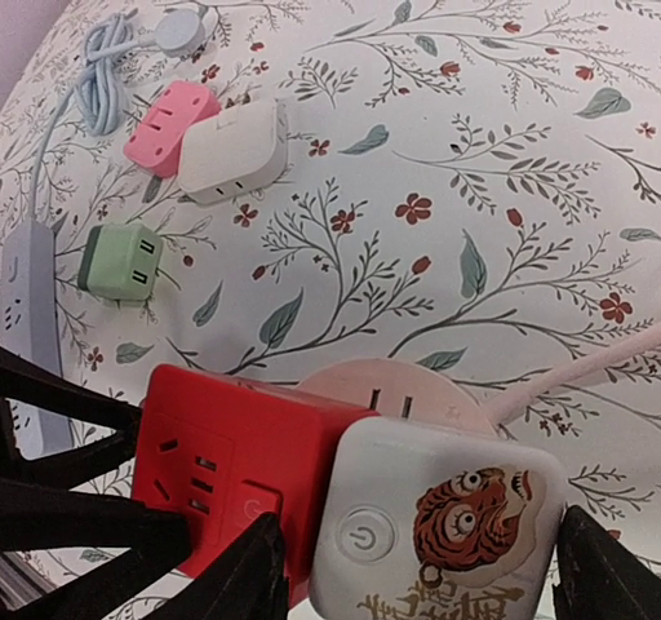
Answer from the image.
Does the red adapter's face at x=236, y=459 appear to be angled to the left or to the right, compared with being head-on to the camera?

To the left.

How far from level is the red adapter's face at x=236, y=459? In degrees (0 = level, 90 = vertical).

3°.

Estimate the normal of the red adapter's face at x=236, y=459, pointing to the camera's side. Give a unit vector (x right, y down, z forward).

[-0.38, -0.24, -0.89]

